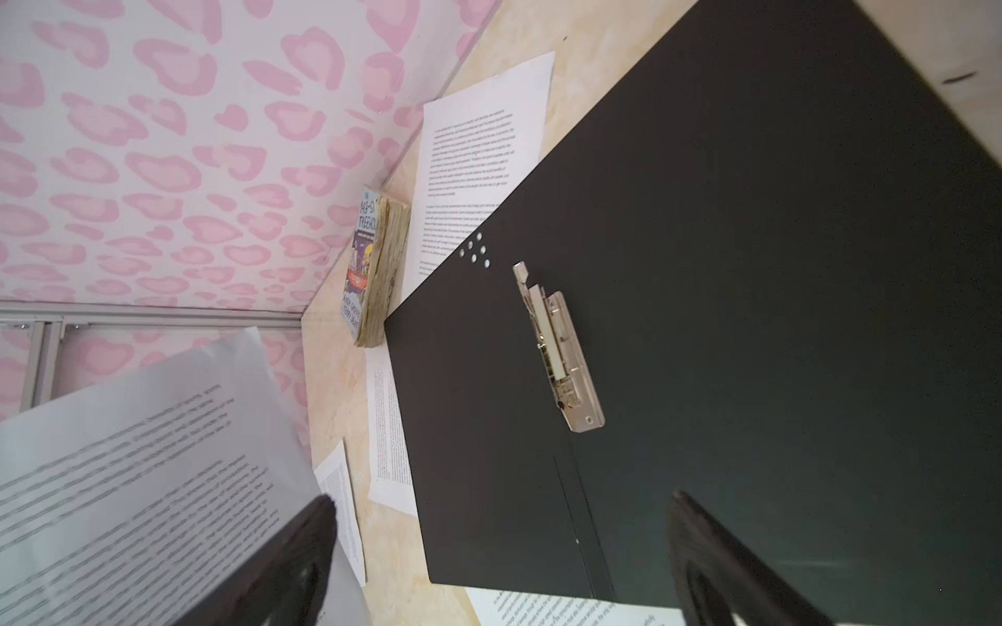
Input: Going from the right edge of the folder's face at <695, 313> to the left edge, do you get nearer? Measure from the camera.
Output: Nope.
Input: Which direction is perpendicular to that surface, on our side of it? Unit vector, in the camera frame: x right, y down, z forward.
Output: x=-0.72, y=-0.04, z=-0.69
